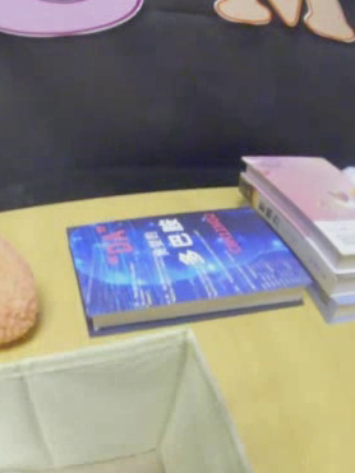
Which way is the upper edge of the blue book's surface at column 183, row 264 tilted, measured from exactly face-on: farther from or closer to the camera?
Farther from the camera.
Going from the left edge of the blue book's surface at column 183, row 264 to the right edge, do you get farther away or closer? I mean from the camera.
Farther away.
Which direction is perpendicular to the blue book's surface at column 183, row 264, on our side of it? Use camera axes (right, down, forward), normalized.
[0.09, -0.80, -0.59]
